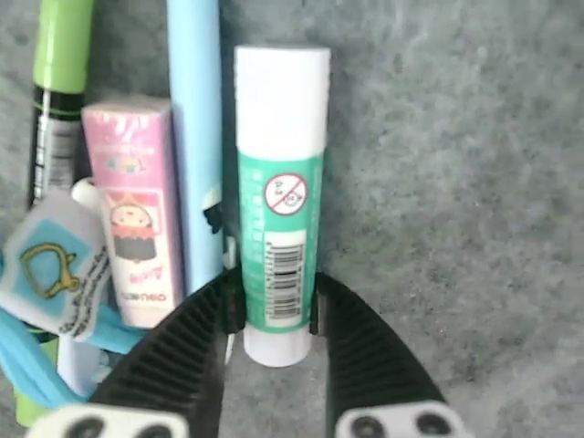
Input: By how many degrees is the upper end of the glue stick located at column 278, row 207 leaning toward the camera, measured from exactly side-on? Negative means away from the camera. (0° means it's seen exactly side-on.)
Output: 31
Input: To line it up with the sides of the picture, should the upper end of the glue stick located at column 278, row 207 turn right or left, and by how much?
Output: 0 degrees
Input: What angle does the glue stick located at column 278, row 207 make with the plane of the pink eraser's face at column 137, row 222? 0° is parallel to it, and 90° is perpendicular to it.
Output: 0 degrees
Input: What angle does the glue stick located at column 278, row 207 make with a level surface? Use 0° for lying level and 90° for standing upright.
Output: 3 degrees
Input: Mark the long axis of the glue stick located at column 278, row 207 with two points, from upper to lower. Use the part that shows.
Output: column 278, row 45 and column 278, row 366
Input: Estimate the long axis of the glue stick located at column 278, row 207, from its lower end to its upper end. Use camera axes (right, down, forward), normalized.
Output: (0.02, -0.88, -0.47)
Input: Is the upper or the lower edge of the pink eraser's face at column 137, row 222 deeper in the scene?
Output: Lower
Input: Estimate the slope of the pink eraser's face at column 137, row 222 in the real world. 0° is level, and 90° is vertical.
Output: 4 degrees
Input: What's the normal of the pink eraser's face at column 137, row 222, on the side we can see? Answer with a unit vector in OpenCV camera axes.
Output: (0.00, 0.48, -0.88)
